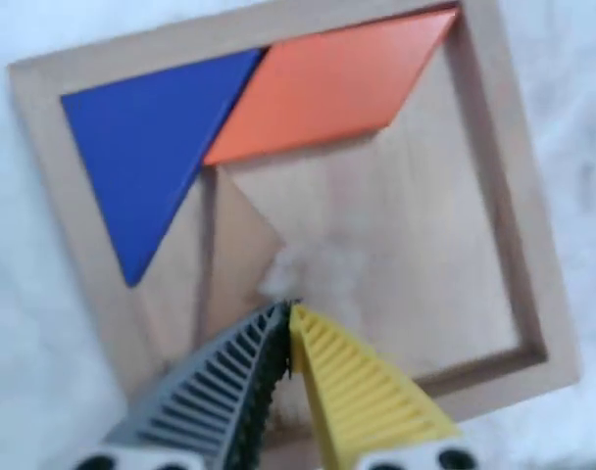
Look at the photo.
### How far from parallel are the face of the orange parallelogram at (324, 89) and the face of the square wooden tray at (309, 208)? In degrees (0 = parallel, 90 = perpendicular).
4 deg.

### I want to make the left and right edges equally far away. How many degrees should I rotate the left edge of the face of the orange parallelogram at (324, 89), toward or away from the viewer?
Turn it away from the viewer by 7 deg.

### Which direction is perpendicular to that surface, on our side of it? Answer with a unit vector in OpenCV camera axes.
x=0.06, y=0.16, z=-0.98

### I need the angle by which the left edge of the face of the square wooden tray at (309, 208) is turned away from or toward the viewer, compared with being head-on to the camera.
Toward by 7 deg.

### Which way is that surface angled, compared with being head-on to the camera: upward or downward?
Down.

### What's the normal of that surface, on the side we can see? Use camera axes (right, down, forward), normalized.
x=0.10, y=0.21, z=-0.97

